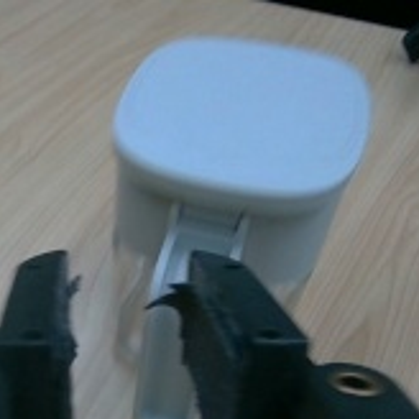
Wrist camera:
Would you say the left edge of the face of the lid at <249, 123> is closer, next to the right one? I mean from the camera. Yes.
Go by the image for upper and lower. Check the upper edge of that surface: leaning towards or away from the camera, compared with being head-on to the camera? Away from the camera.
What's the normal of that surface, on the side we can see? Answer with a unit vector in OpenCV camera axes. [0.13, -0.76, -0.63]
